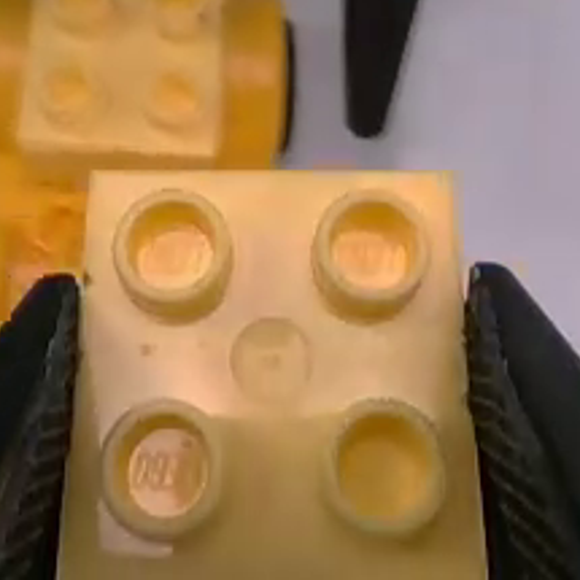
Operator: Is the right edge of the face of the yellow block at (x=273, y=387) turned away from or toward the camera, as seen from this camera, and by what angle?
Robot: 0 deg
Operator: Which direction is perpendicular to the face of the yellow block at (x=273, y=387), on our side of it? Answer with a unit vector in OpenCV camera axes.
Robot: (0.02, -0.16, -0.99)
